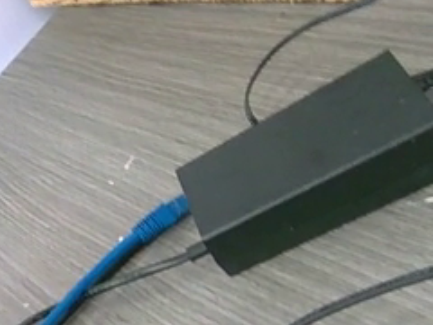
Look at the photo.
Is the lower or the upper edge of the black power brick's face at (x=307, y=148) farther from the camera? upper
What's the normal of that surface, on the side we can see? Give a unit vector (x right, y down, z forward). (-0.41, -0.61, -0.68)
